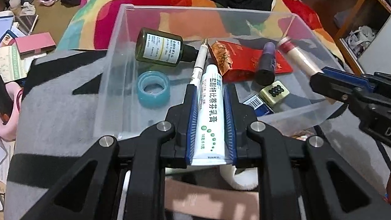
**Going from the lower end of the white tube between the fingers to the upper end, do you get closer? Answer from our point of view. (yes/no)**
No

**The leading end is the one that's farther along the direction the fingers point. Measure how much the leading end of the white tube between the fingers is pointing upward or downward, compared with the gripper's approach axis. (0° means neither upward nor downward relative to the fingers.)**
Upward by 12 degrees

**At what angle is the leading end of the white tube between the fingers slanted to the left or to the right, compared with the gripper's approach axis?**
To the right by 2 degrees

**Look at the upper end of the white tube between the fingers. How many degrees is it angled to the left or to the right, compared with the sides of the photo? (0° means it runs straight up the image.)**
To the right by 2 degrees

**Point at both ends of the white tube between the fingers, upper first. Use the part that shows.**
(x=212, y=64) and (x=208, y=166)

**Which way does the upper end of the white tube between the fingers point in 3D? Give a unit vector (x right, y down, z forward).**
[0.09, -0.74, 0.66]

